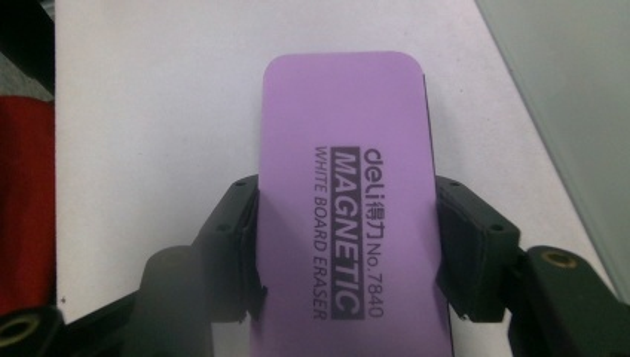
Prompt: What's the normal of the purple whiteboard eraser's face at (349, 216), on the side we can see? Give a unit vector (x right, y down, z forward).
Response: [-0.07, -0.26, -0.96]

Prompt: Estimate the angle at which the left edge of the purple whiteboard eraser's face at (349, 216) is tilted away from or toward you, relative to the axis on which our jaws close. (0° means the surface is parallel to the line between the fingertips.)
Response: 4° away from me

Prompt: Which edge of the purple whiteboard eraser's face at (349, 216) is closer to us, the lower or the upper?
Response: the lower edge

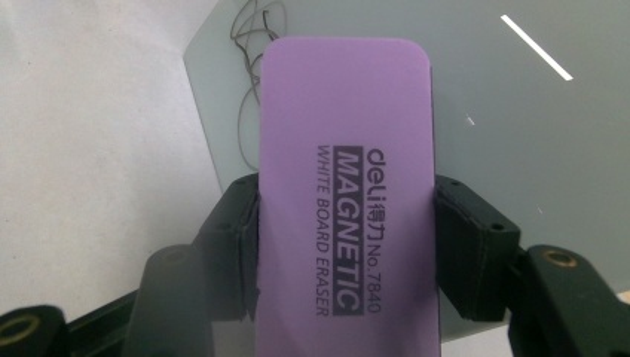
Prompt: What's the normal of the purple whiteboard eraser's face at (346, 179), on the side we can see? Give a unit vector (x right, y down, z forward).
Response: [0.05, -0.04, -1.00]

